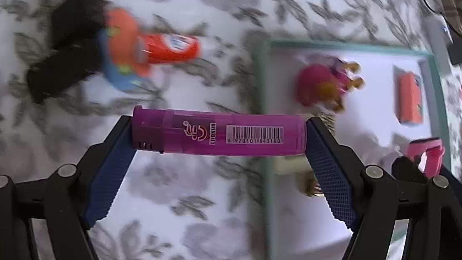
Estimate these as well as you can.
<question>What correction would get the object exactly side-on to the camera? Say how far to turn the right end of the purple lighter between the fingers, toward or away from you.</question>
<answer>Turn it toward me by 4 degrees.</answer>
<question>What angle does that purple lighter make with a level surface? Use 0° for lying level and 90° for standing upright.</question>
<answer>8 degrees.</answer>
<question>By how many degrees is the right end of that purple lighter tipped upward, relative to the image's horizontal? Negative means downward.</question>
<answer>-4</answer>
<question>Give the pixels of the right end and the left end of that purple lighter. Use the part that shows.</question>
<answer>(x=305, y=137) and (x=131, y=126)</answer>
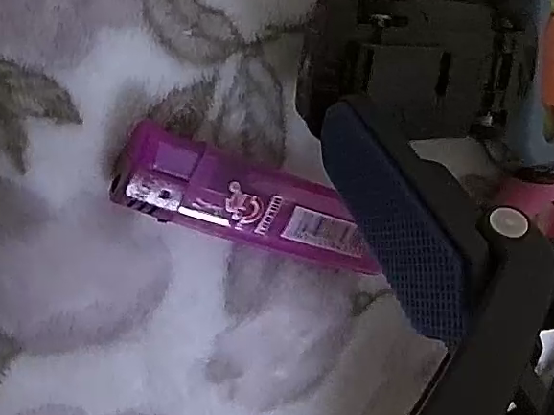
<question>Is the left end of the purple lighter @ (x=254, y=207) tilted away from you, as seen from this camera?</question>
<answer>No.</answer>
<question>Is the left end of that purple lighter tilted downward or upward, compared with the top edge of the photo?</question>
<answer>Upward.</answer>
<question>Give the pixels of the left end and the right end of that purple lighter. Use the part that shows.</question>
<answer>(x=120, y=154) and (x=388, y=251)</answer>
